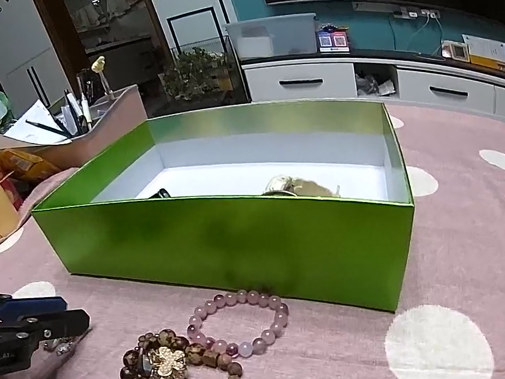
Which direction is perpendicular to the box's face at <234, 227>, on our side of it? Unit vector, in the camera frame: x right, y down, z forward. [-0.26, 0.50, -0.83]
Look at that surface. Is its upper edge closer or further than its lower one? Closer
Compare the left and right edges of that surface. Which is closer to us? Right
